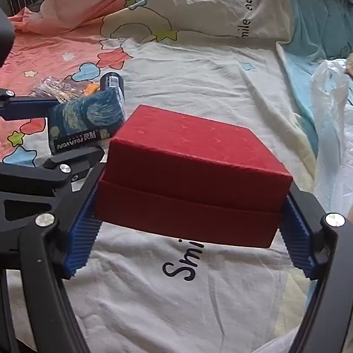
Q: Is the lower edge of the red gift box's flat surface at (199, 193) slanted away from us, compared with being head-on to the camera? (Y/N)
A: Y
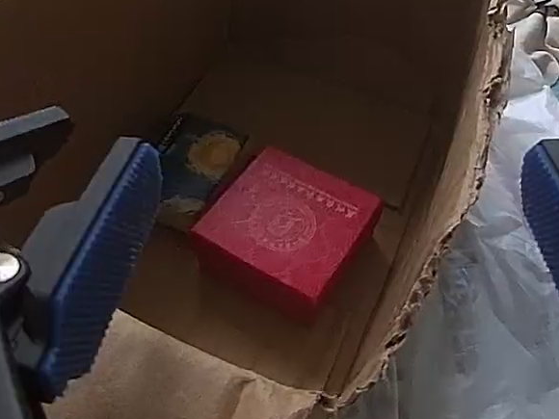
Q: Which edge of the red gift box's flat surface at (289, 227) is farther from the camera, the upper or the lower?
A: upper
